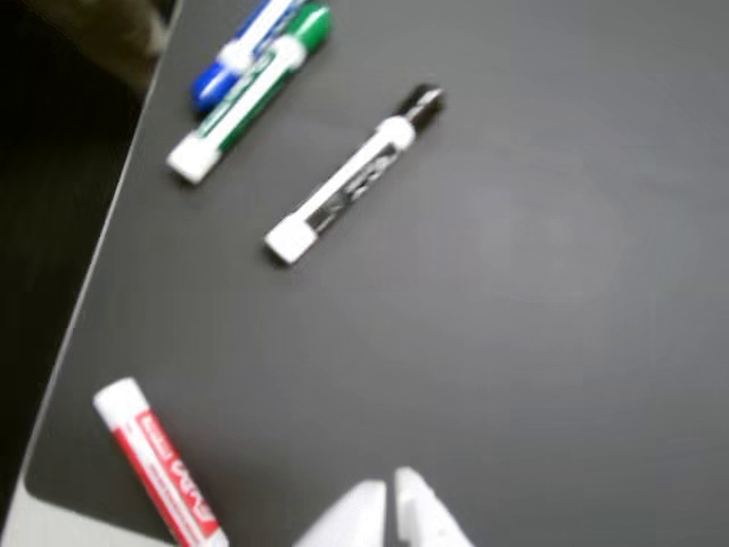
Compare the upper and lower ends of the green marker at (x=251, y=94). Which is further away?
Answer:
upper
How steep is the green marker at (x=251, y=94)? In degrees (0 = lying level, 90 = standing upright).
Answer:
1 degree
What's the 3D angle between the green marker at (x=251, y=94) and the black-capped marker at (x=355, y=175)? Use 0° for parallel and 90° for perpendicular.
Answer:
5 degrees
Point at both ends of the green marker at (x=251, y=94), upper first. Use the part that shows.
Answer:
(x=327, y=7) and (x=180, y=175)
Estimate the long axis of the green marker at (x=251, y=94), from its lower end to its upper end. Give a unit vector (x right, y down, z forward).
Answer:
(0.62, -0.78, 0.11)
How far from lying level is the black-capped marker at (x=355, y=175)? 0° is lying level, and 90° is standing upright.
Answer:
2 degrees
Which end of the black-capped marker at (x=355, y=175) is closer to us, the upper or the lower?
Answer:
lower
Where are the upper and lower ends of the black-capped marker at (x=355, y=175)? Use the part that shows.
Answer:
(x=441, y=88) and (x=277, y=255)
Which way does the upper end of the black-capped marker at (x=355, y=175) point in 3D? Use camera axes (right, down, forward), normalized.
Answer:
(0.68, -0.72, 0.12)
